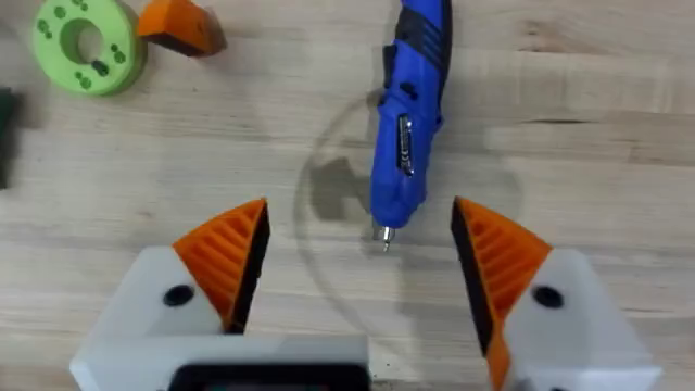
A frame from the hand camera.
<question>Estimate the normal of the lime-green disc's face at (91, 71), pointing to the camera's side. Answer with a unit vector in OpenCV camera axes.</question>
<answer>(-0.05, 0.16, -0.99)</answer>
